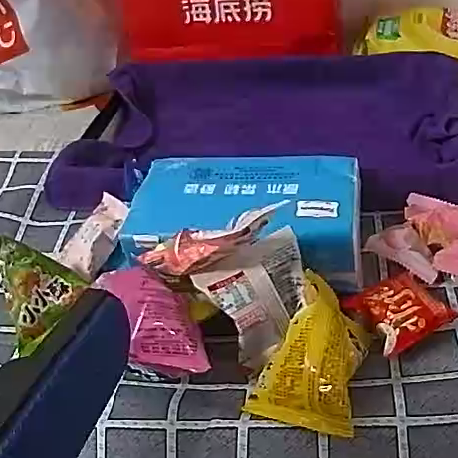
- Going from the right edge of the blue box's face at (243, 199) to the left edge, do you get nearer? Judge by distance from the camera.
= nope
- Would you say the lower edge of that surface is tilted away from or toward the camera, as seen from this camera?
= toward
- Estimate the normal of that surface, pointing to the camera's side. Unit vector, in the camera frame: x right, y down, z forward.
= (-0.18, -0.70, -0.70)
